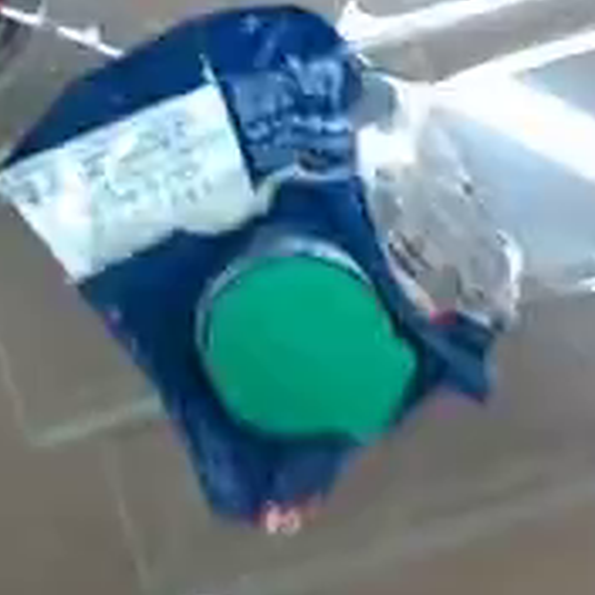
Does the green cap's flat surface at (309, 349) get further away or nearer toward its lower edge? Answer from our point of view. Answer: Further away
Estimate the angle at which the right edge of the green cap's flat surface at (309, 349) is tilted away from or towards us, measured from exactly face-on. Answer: 1 degree away from us
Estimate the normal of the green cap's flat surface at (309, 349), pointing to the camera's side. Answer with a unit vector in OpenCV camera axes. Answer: [0.00, 0.25, -0.97]
